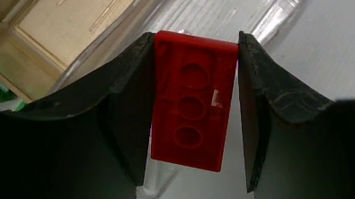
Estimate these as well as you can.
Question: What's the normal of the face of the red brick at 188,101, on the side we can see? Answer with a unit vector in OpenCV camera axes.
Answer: x=-0.11, y=0.45, z=-0.88

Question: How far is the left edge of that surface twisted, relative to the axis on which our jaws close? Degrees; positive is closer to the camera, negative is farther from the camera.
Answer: -1

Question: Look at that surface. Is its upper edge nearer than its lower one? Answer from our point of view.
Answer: Yes.

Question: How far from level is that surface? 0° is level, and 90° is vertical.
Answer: 20°.

